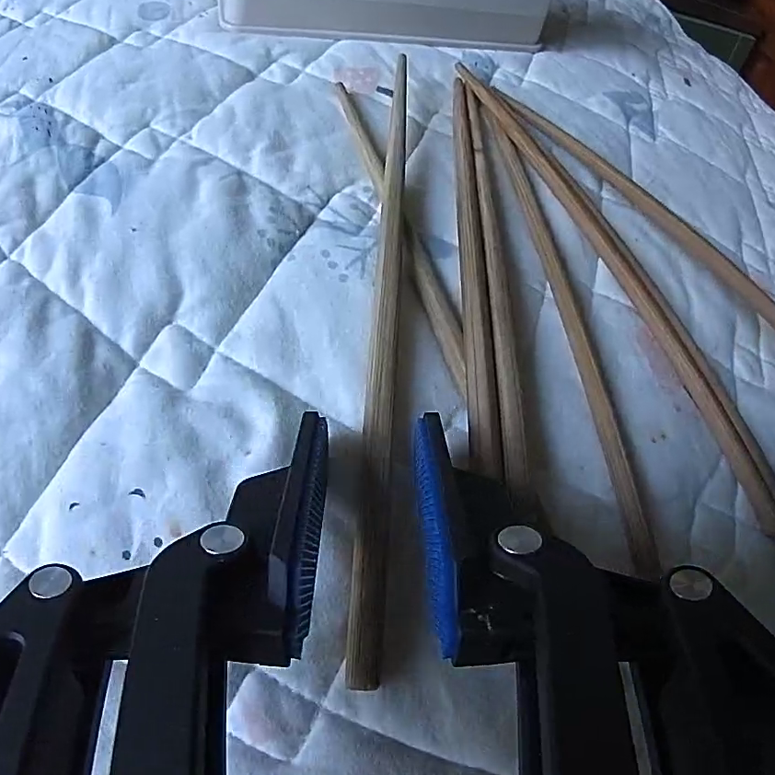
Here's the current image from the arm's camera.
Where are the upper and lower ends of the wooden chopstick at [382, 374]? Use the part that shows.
[400, 54] and [360, 690]

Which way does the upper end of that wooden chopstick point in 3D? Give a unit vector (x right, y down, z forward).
[0.05, -0.86, 0.50]

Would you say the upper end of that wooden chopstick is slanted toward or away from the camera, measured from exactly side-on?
Away.

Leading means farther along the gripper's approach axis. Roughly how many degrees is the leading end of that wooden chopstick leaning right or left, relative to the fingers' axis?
Right by 5 deg.

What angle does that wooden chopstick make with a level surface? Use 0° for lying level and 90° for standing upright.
1 deg.

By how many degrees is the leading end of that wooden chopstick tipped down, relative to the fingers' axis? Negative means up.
-34

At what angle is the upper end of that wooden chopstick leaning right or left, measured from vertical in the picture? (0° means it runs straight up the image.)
Right by 4 deg.

